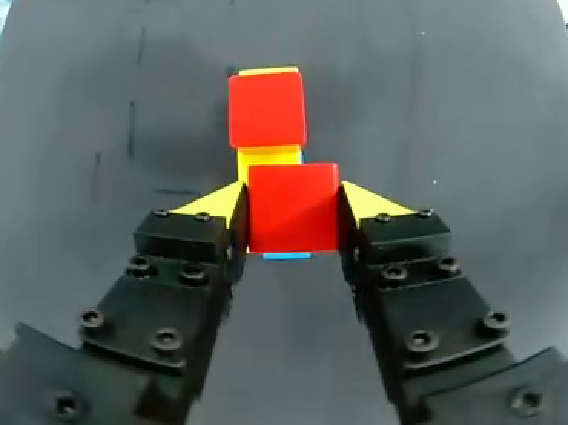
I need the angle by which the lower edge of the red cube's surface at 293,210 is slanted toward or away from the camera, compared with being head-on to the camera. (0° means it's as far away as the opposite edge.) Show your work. Normal (right, down, forward): [-0.01, -0.04, -1.00]
Result: 3 degrees toward
